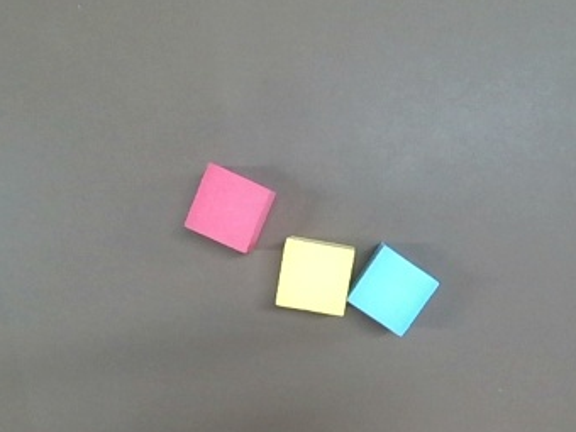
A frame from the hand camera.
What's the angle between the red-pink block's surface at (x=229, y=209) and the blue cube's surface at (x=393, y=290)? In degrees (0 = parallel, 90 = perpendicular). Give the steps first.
Normal (right, down, forward): [-0.10, 0.01, -1.00]
Other normal: [-0.11, 0.01, -0.99]
Result: 0 degrees

